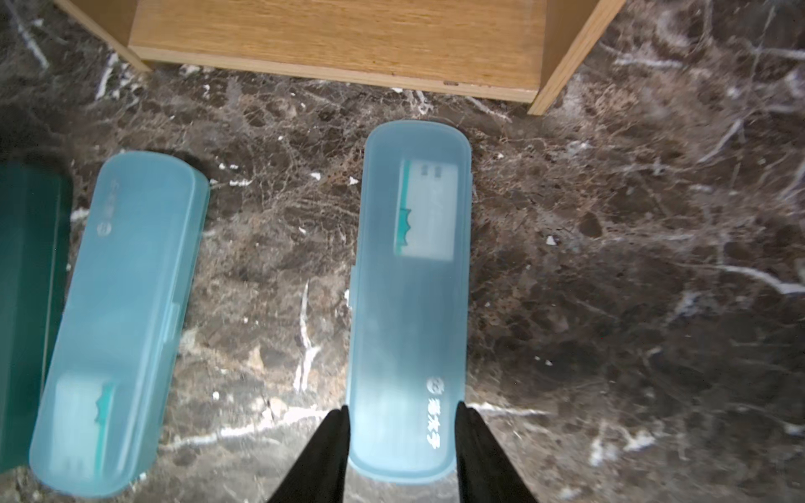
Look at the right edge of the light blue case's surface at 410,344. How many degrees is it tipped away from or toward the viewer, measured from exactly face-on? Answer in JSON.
{"direction": "away", "degrees": 2}
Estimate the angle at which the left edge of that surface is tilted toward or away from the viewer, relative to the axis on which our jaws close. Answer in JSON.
{"direction": "away", "degrees": 1}
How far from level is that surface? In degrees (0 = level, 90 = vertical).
4°
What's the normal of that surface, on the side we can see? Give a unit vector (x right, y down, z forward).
(0.00, -0.08, -1.00)
